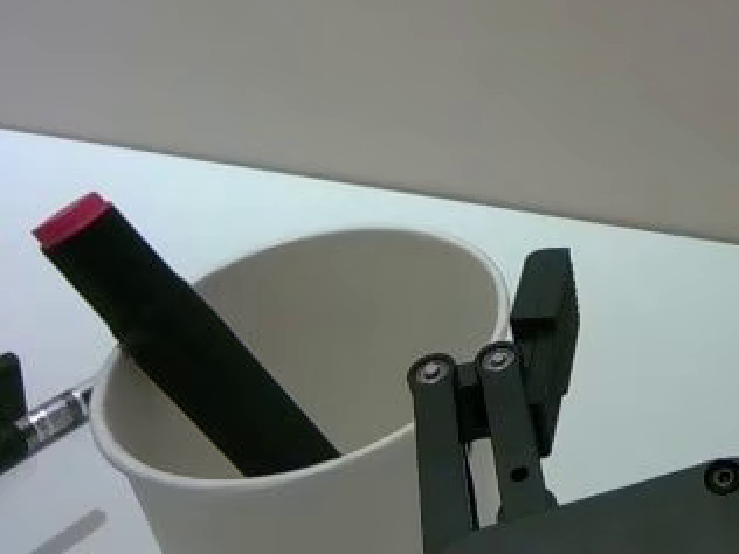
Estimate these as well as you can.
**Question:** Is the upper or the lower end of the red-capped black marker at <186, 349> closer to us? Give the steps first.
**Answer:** Ends: lower <309, 483>; upper <58, 212>
Axis, upper to lower (right, down, forward): x=0.60, y=0.74, z=0.30
Result: the upper end

